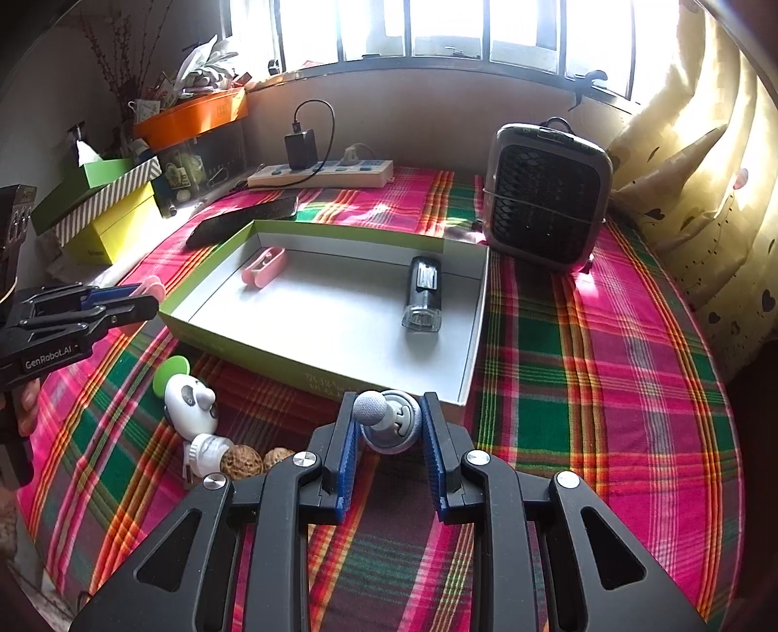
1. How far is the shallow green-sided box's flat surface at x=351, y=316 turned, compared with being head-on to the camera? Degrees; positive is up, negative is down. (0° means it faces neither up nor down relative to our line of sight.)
44
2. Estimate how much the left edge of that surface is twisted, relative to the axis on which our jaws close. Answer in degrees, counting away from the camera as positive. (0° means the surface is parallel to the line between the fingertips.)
3
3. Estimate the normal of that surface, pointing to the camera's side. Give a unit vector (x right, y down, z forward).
x=-0.04, y=-0.69, z=-0.72
